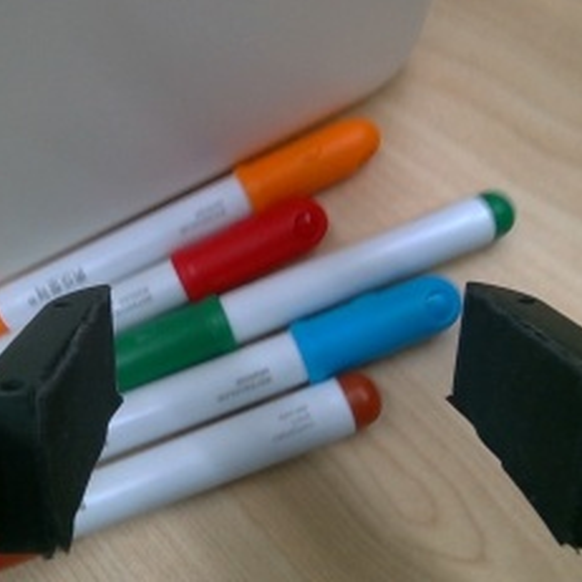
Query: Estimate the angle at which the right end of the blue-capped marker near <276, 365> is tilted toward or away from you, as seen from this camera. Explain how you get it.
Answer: Ends: right <458, 294>; left <94, 436>
Axis, left to right (right, down, forward): (0.92, -0.36, 0.13)
Result: 4° away from me
